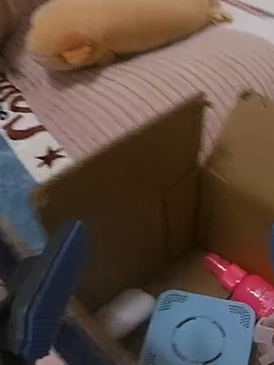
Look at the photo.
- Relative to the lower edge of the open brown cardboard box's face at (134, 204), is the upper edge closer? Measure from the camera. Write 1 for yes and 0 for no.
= 1
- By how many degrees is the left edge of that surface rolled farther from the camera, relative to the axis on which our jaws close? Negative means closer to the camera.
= -44
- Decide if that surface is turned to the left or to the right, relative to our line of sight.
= right
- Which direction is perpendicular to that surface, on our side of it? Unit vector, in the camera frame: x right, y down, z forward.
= x=0.63, y=0.52, z=-0.58
